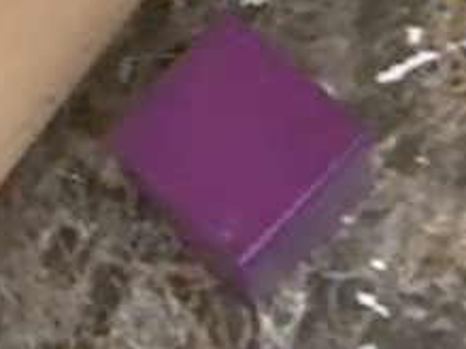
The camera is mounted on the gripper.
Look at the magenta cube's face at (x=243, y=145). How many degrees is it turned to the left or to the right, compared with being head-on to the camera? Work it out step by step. Normal (right, down, forward): [-0.05, -0.21, -0.98]
Result: left by 3°
